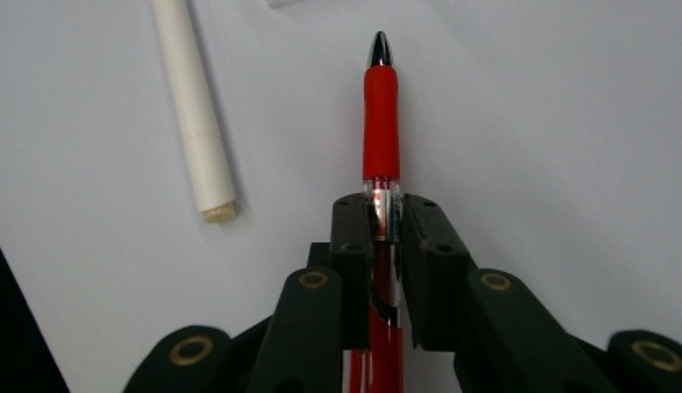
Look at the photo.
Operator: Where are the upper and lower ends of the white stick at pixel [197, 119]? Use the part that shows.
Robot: [170, 0] and [219, 221]
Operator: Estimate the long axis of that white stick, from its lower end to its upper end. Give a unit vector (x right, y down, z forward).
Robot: (-0.30, -0.91, 0.27)
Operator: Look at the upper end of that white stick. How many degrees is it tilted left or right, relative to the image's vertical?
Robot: 12° left
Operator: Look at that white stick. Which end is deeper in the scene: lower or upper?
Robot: the upper end
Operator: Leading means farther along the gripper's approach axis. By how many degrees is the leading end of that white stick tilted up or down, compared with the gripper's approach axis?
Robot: 55° up
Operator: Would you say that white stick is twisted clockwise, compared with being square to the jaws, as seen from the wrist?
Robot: nope
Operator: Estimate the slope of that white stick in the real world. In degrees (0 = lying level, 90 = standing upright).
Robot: 1°
